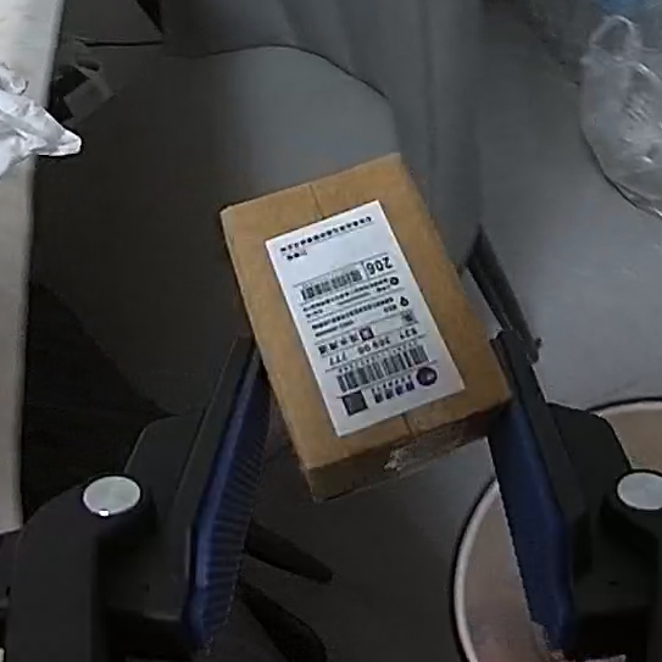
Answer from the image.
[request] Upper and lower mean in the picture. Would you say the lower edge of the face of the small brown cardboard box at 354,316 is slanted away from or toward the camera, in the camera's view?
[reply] Toward
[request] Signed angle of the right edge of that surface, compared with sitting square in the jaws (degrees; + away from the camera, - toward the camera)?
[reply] -2
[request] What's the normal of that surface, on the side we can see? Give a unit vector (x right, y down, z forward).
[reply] x=-0.09, y=-0.34, z=-0.94
